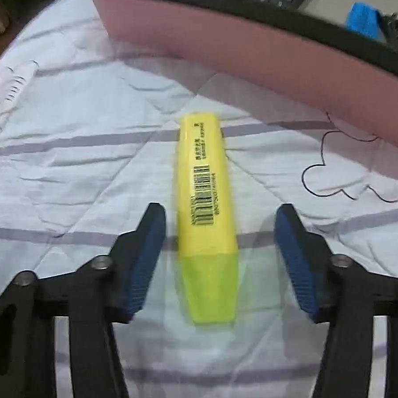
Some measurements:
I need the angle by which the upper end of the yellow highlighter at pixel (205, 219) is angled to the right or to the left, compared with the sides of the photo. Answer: 5° left
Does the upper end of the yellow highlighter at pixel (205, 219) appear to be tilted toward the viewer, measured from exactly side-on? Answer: no
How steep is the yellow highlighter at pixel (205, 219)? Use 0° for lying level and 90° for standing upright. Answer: 2°
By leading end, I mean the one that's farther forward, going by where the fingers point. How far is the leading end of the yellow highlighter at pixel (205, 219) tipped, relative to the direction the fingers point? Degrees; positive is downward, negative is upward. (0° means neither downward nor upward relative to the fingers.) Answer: -44
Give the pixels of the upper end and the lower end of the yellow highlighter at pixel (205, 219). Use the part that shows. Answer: (198, 113) and (215, 323)
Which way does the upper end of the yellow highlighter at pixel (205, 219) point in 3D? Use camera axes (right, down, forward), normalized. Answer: x=-0.06, y=-0.94, z=0.33
